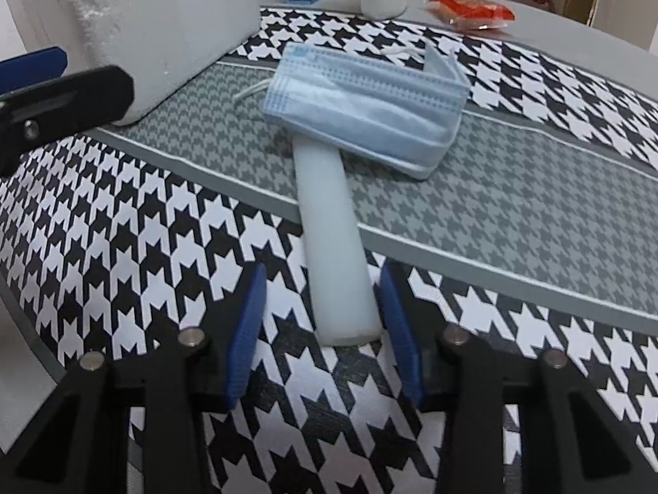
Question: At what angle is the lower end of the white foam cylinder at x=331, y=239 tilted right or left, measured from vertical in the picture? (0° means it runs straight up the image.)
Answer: right by 10°

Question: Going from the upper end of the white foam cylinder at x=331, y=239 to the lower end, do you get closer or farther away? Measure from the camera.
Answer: closer

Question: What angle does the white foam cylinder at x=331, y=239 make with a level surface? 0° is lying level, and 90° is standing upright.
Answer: 1°

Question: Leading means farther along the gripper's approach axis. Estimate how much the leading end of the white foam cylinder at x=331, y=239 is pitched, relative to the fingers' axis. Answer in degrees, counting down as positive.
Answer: -32

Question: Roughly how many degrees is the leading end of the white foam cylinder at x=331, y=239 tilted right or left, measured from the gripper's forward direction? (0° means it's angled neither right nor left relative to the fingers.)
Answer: left by 9°

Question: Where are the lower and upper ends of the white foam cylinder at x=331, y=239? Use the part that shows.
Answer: x=350, y=347 and x=311, y=130

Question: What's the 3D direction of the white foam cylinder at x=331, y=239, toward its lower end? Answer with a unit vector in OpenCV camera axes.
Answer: (0.14, 0.84, -0.52)

